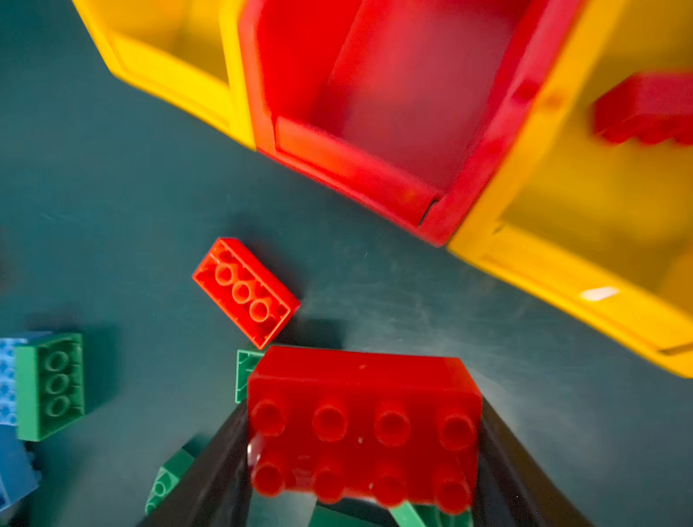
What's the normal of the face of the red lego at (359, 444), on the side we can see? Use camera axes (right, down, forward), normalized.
(-0.07, 0.05, -1.00)
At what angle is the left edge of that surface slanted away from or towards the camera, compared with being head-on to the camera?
Away by 2 degrees.
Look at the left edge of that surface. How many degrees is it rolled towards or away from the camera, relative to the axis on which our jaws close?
Away by 5 degrees.
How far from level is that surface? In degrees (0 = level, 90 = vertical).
7 degrees.
